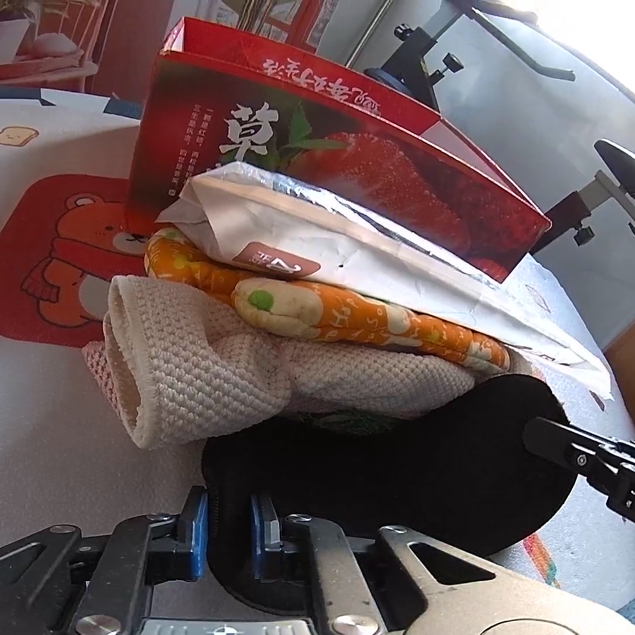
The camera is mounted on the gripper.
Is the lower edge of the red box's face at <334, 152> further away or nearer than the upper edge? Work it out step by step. Normal (right, down, forward): [0.16, 0.70, -0.70]
Result: further away
